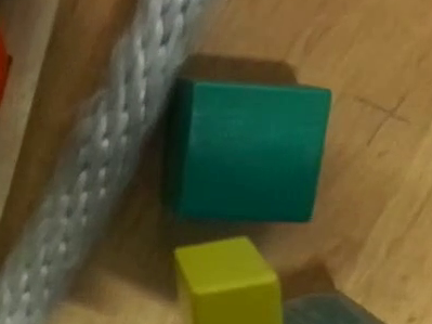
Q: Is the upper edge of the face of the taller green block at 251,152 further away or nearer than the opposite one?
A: Nearer
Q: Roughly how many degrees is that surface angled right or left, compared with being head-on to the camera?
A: Right by 18 degrees
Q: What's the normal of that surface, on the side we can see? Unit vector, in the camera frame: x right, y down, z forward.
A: (0.26, 0.16, -0.95)
